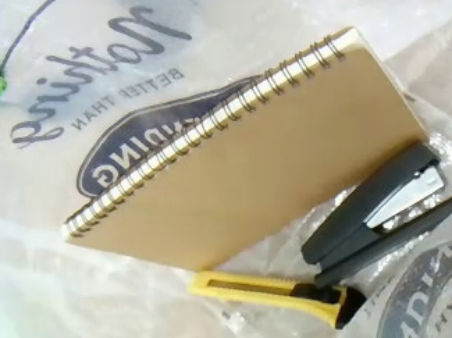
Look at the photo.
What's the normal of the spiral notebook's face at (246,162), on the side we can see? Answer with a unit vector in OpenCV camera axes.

[0.24, 0.82, -0.52]

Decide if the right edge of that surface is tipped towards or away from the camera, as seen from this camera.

Away.

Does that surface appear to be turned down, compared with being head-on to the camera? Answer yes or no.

Yes.

